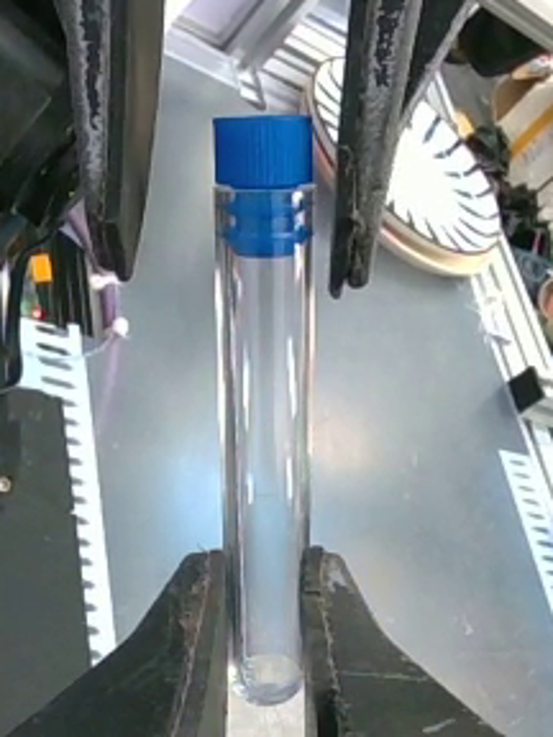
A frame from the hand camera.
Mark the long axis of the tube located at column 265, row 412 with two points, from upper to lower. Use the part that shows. column 259, row 116 and column 271, row 702
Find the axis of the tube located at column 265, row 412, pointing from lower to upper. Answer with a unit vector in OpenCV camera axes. x=-0.02, y=-0.97, z=-0.26
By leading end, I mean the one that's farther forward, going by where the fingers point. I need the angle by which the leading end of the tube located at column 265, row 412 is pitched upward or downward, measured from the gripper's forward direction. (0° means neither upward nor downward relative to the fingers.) up by 60°
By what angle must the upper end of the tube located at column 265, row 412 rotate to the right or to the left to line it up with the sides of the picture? turn it right by 1°
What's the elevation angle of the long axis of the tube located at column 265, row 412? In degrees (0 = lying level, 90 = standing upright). 41°
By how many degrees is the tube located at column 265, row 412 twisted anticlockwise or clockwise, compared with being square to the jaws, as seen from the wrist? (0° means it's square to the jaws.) anticlockwise by 1°
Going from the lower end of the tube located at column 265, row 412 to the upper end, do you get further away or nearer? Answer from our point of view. nearer
